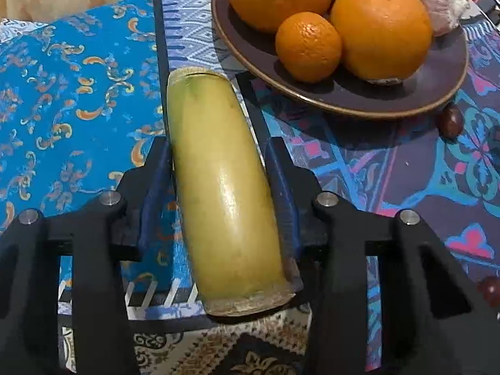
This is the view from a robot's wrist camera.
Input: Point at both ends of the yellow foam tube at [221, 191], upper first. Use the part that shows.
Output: [190, 66] and [255, 313]
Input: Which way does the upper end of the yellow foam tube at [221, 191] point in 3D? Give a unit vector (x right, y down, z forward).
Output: [-0.28, -0.91, 0.30]
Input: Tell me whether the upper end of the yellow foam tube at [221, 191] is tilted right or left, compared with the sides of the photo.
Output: Left
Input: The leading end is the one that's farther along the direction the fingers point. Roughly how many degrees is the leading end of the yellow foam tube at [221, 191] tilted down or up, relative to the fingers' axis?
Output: Up by 32 deg
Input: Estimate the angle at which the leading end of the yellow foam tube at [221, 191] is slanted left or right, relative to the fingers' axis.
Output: Left by 15 deg
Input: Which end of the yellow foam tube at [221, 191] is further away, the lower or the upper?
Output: The upper end
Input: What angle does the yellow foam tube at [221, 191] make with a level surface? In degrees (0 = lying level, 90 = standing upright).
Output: 3 deg
